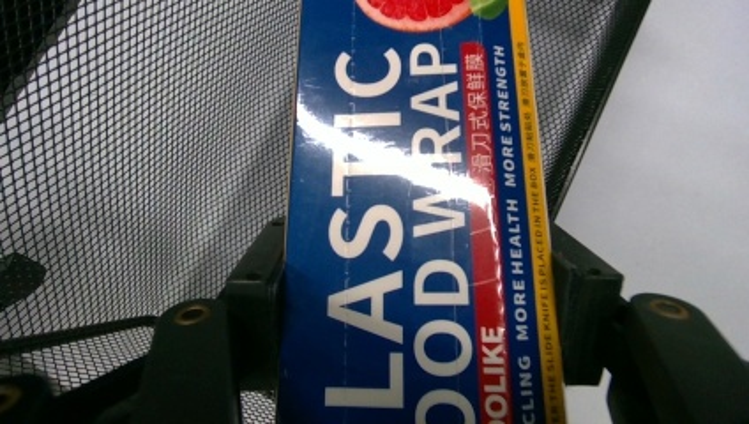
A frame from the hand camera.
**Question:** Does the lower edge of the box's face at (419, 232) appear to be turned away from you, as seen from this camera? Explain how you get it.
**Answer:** Normal (right, down, forward): x=-0.07, y=-0.22, z=-0.97
Result: no

